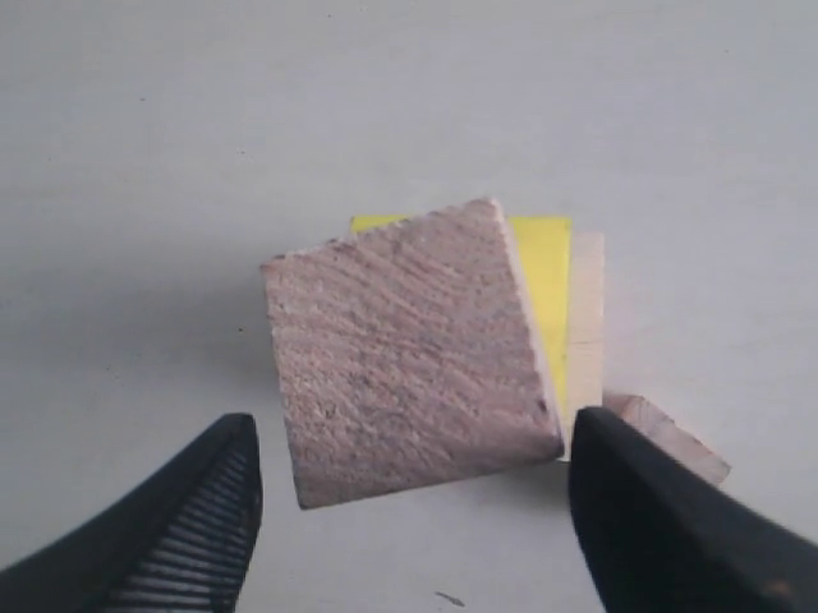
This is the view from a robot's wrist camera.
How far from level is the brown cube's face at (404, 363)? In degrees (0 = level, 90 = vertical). 3°.
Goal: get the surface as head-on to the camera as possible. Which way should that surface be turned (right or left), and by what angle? Turn it 13° right.
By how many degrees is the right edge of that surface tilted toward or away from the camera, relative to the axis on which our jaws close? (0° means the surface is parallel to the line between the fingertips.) 14° toward.
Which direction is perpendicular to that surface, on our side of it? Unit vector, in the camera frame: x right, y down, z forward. (-0.23, -0.08, -0.97)
